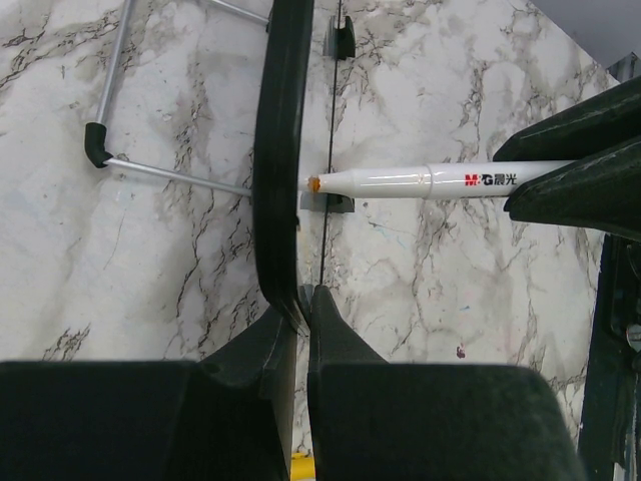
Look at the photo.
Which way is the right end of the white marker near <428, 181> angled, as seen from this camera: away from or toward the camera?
away
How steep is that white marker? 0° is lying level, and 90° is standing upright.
18°
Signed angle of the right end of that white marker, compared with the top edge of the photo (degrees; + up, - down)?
3
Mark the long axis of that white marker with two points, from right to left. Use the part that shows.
<570, 175> and <306, 187>
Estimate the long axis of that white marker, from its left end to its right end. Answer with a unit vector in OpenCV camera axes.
(0.99, -0.06, 0.11)
